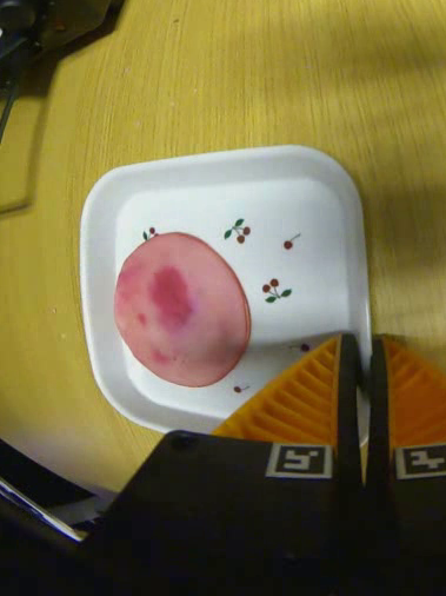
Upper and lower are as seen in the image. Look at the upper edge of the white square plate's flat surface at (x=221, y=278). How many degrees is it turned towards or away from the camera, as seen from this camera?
Towards the camera by 3 degrees.
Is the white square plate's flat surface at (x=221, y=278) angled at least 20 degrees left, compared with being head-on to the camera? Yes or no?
Yes.
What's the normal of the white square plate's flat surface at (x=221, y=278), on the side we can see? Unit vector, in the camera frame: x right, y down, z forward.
(-0.48, 0.11, -0.87)
